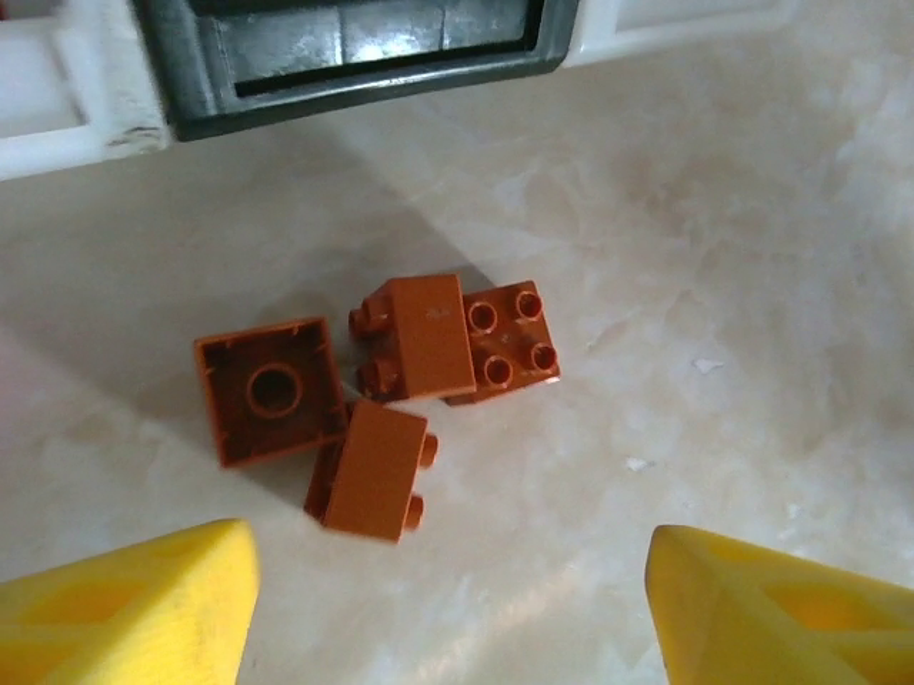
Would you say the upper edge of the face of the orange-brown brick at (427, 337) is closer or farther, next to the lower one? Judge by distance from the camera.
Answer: farther
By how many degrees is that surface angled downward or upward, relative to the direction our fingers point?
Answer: 35 degrees up
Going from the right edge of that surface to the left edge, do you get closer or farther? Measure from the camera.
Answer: closer
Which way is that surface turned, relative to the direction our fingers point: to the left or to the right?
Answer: right
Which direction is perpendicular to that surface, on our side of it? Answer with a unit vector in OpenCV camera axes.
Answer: [0.38, -0.16, -0.91]
